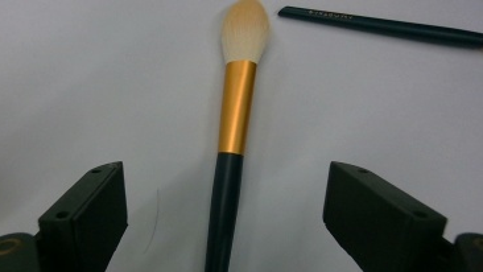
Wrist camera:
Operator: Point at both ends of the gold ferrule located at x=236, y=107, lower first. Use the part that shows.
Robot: x=231, y=152 and x=242, y=60
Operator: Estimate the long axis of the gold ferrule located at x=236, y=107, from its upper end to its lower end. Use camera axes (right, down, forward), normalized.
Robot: x=-0.11, y=0.97, z=-0.19
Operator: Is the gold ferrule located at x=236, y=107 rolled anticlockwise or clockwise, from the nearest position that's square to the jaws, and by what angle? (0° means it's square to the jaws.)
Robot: Clockwise by 8°
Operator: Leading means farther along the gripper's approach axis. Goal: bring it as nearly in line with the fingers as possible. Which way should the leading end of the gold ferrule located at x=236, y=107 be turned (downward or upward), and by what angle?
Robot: Turn it down by 67°
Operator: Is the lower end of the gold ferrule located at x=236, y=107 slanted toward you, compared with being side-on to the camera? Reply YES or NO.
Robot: YES
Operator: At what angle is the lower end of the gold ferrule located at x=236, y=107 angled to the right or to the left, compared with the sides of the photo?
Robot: Left by 7°
